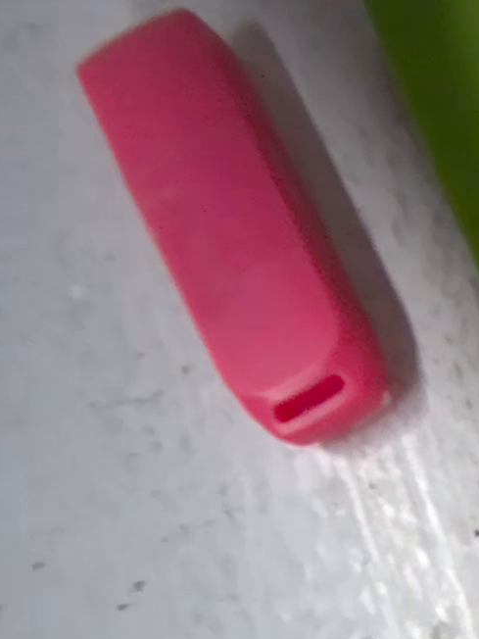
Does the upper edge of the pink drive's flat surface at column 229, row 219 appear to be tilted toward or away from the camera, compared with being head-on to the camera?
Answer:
Away
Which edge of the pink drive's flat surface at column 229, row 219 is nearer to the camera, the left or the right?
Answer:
Right
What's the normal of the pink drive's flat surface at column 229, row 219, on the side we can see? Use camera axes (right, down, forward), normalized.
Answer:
(-0.61, -0.31, -0.73)
